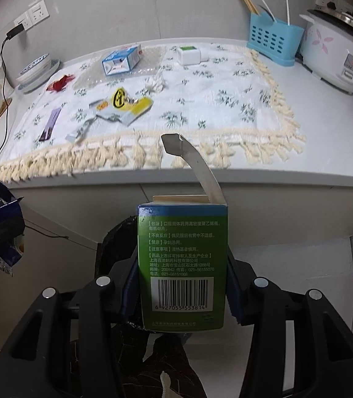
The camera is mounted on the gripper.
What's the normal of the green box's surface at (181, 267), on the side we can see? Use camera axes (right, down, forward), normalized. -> x=-0.04, y=-0.12, z=-0.99
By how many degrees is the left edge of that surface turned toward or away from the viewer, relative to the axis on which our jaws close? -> 0 degrees
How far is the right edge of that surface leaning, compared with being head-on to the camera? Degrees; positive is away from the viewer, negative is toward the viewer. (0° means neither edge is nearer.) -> -1
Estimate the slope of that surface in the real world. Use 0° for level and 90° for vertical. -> 17 degrees
